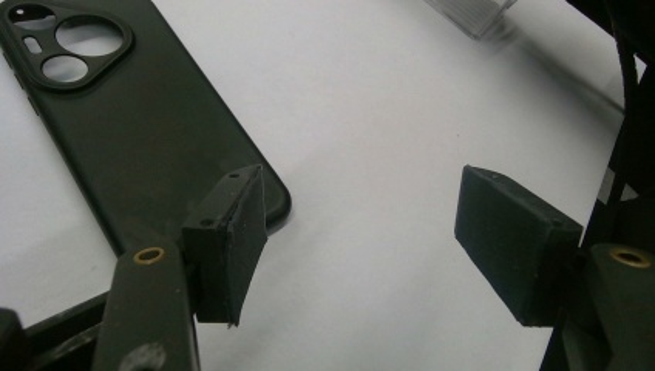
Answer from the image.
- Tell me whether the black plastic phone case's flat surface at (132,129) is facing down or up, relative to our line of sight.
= Up.
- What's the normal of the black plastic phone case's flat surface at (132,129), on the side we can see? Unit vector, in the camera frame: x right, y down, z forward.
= [0.32, -0.44, -0.84]
